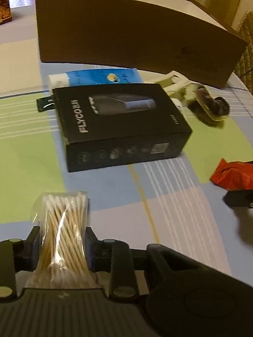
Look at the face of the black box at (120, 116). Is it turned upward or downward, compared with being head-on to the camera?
Upward.

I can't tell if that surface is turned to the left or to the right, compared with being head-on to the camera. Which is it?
To the right.

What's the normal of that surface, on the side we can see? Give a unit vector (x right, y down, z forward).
(0.25, -0.52, -0.82)

